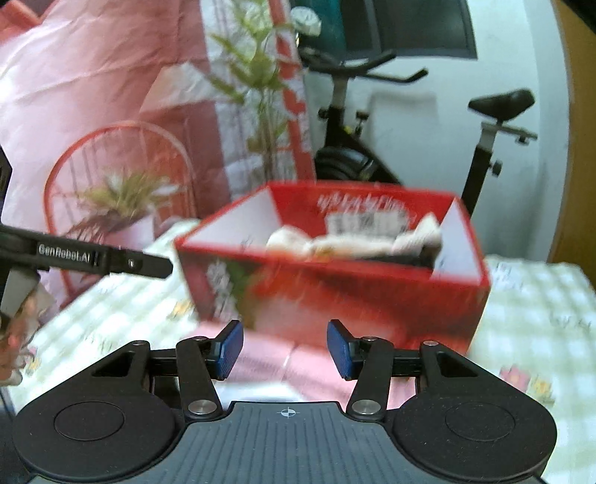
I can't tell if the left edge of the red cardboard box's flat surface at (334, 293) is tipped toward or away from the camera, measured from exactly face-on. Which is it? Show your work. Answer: Normal (right, down, forward): x=-0.39, y=0.42, z=-0.82
Result: Away from the camera.
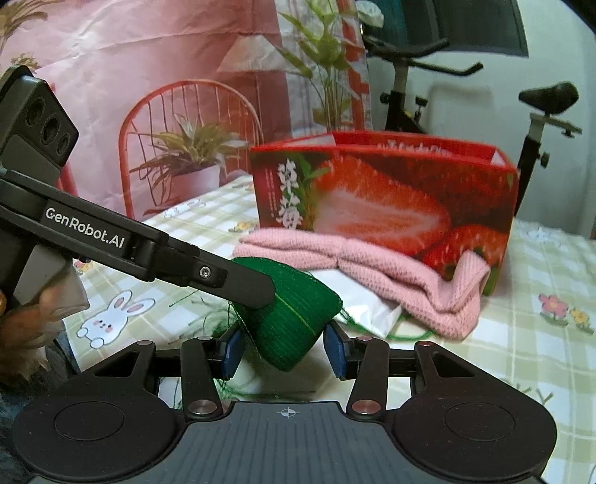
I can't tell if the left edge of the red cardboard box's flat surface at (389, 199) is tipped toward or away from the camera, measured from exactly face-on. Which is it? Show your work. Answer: Normal (right, down, forward): x=-0.58, y=0.40, z=-0.71
Result: Away from the camera.
